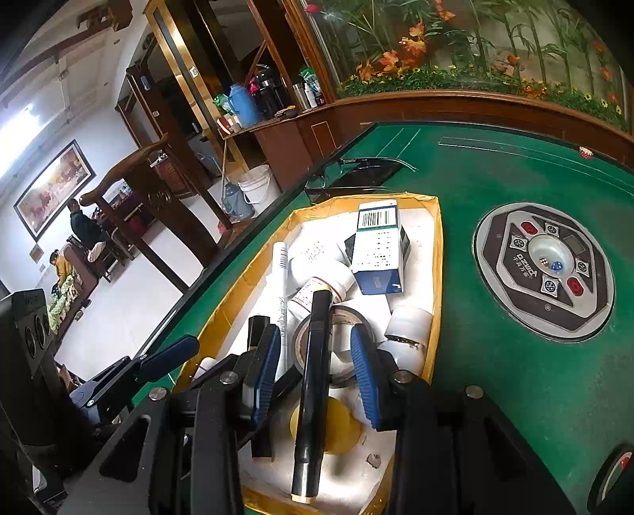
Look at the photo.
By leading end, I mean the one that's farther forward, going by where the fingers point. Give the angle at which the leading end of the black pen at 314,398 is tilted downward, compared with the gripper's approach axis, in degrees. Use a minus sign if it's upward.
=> -35
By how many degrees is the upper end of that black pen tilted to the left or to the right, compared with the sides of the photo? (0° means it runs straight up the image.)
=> 5° to the right
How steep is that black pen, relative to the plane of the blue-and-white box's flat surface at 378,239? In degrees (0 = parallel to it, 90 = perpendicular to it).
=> 3°
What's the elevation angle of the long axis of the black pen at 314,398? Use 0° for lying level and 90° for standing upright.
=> 3°
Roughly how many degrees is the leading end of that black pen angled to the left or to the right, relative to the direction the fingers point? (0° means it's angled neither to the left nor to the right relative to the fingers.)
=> 5° to the right
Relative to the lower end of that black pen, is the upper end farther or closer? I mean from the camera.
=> farther
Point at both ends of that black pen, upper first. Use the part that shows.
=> 322,289 and 305,503
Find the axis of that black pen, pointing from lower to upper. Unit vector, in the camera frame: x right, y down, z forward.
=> [0.07, -0.74, 0.67]
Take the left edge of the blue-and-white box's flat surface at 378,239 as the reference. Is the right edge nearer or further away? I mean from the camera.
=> nearer
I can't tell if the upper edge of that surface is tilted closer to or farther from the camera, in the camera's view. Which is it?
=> farther from the camera
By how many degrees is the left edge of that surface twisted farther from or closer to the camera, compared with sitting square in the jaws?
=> 22° farther from the camera
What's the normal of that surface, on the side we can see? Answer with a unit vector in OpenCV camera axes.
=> [-0.37, -0.61, -0.71]
